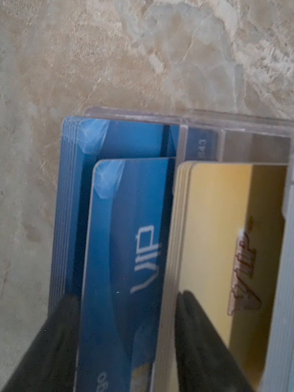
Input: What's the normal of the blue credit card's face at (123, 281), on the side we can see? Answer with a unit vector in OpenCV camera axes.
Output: [0.51, 0.31, -0.80]
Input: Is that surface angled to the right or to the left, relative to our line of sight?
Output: Right.
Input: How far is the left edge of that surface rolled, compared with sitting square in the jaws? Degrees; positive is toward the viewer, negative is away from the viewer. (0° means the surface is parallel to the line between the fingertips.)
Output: 26
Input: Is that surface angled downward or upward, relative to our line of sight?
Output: Down.
